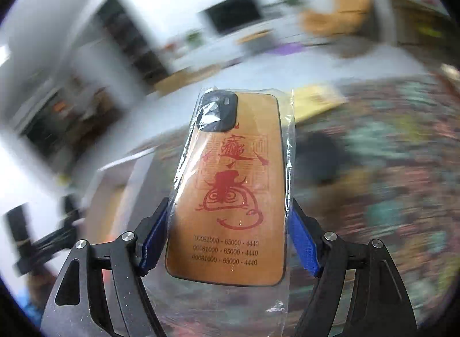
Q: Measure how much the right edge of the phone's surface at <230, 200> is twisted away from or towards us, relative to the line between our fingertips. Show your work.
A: Normal (right, down, forward): [-0.04, -0.42, -0.91]
Line between the fingertips: [1.00, 0.00, 0.02]
Result: 3° towards us.
